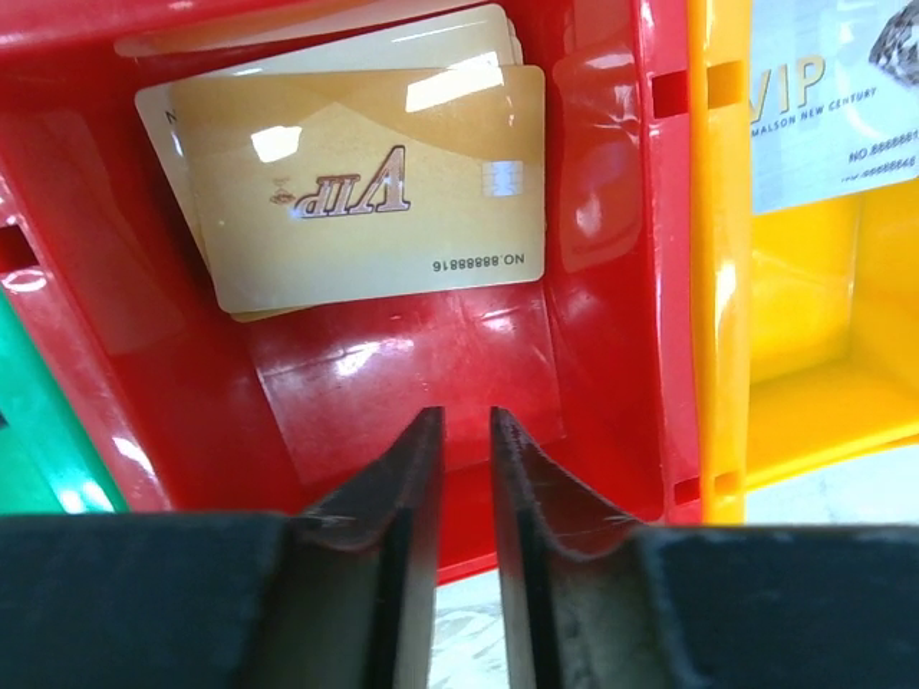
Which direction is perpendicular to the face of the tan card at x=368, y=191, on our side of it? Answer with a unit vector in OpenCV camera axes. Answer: x=0.18, y=0.37, z=-0.91
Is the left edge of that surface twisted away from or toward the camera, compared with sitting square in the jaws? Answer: Toward the camera.
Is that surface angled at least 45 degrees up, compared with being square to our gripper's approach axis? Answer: No.
